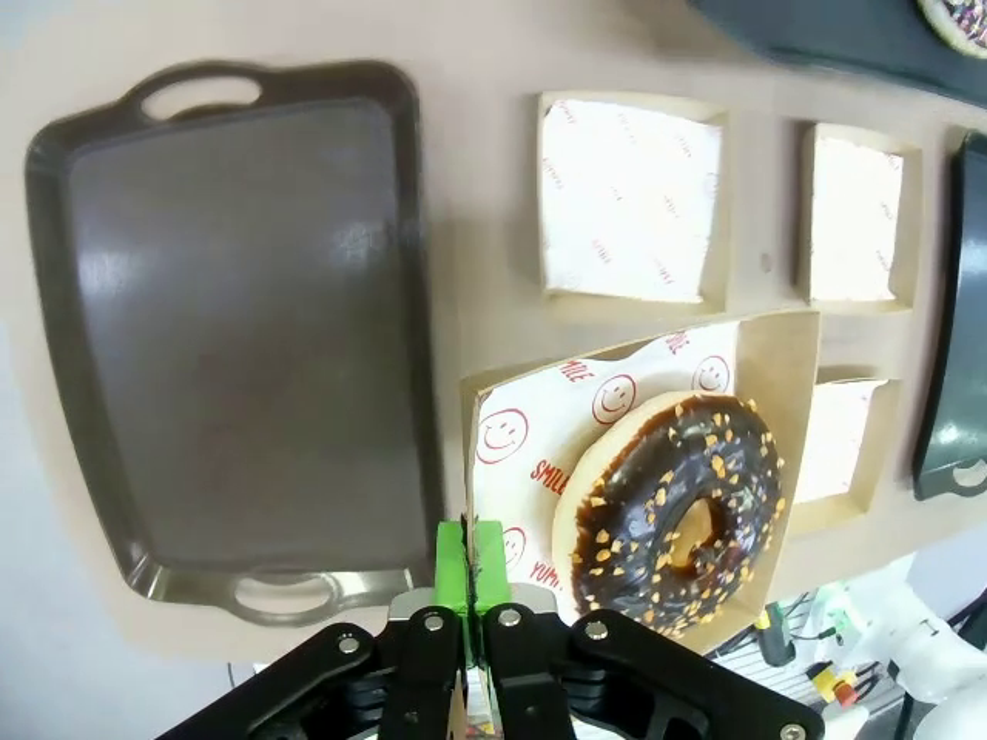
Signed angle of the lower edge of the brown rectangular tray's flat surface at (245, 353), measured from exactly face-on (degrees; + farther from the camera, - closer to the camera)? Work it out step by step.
Normal (right, down, forward): [0.14, 0.31, -0.94]
Result: 17

